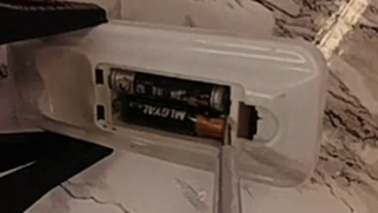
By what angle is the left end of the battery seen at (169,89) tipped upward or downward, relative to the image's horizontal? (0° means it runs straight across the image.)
upward by 10 degrees
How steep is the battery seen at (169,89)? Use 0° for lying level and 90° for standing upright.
15 degrees
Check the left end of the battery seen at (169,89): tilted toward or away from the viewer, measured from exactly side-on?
away from the viewer
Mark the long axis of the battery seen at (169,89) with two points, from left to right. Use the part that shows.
(108,78) and (230,100)
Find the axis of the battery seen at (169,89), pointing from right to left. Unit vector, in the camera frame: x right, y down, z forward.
(-0.91, -0.18, 0.37)
